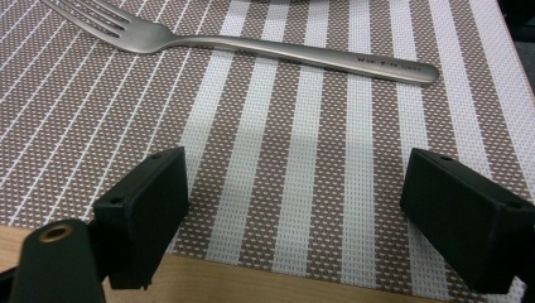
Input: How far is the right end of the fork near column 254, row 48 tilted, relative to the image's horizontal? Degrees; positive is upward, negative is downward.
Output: -8
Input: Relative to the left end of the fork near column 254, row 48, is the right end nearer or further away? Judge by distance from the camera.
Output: Nearer.
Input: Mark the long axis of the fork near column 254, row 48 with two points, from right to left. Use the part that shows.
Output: column 439, row 73 and column 45, row 21
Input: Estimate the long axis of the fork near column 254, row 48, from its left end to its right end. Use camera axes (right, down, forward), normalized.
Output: x=0.98, y=0.17, z=-0.11
